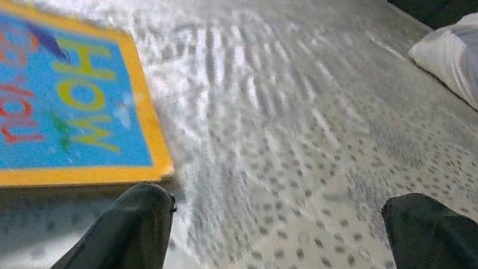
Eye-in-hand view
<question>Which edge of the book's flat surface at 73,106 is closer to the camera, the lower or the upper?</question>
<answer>The lower edge</answer>
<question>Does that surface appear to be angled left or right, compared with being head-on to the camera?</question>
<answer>Right</answer>
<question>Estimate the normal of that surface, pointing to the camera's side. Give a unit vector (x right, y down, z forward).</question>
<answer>[0.57, -0.59, -0.58]</answer>
